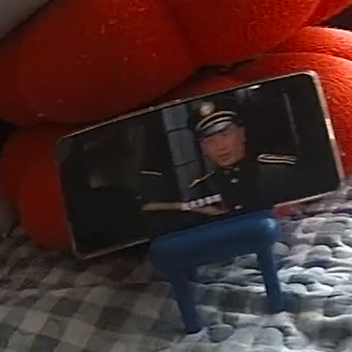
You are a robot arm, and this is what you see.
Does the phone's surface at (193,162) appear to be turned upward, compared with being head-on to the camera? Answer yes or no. yes
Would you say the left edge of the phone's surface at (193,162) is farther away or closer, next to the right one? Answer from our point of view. farther away
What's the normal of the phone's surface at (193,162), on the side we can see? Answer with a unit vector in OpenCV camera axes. x=-0.17, y=-0.19, z=-0.97
